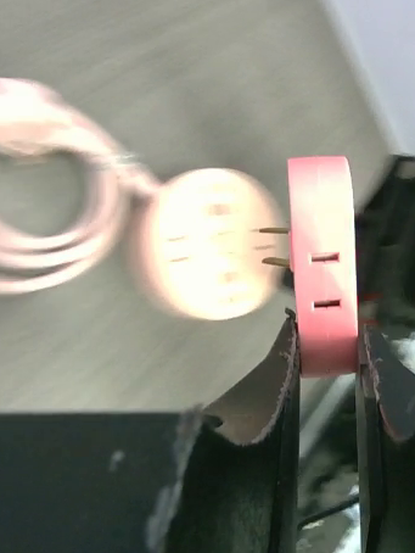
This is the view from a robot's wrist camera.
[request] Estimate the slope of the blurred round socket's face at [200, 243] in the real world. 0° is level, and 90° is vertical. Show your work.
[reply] Normal (right, down, forward): [0.49, -0.12, -0.86]
Up: [0.51, -0.03, -0.86]
Result: 6 degrees.
